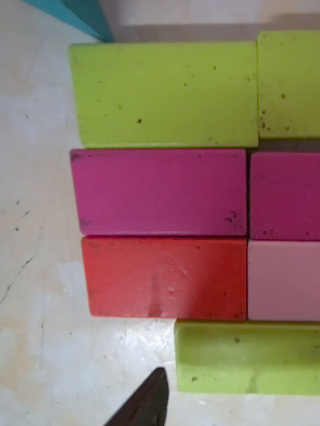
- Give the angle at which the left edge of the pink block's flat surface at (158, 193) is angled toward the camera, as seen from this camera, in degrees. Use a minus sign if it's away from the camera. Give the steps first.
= Normal (right, down, forward): x=-0.34, y=0.15, z=-0.93
Result: -20
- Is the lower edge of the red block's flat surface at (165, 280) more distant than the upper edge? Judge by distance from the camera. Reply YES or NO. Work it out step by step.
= Normal (right, down, forward): x=-0.33, y=0.15, z=-0.93
Result: YES
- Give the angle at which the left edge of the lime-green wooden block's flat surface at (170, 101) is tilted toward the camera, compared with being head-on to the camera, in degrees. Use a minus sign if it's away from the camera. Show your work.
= Normal (right, down, forward): x=-0.34, y=0.15, z=-0.93
Result: -18
